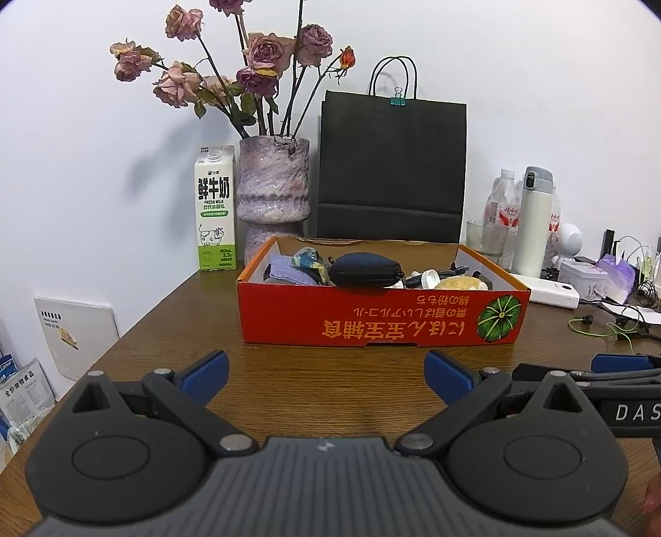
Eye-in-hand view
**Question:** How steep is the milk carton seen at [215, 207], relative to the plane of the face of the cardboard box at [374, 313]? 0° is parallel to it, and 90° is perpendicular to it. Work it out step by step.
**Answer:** Ends: upper [213, 145]; lower [219, 270]
Axis, lower to upper (right, down, forward): x=0.01, y=-0.96, z=-0.28
Other normal: x=0.00, y=0.38, z=-0.92
Result: 6 degrees

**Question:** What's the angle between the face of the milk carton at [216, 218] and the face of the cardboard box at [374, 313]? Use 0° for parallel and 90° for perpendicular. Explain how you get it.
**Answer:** Normal (right, down, forward): x=0.19, y=0.29, z=-0.94
Other normal: x=0.00, y=0.38, z=-0.92
Result: 12 degrees

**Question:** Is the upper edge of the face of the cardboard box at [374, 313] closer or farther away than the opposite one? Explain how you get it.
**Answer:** Normal (right, down, forward): x=0.00, y=0.38, z=-0.92
Result: closer

